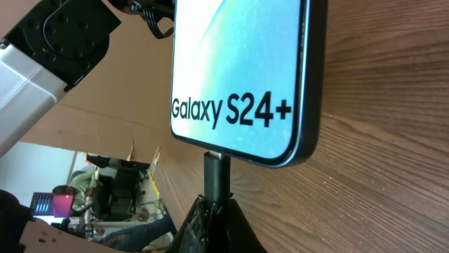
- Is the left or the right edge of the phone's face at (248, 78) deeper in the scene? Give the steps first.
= Normal (right, down, forward): (-0.77, -0.03, -0.64)
Result: Left.
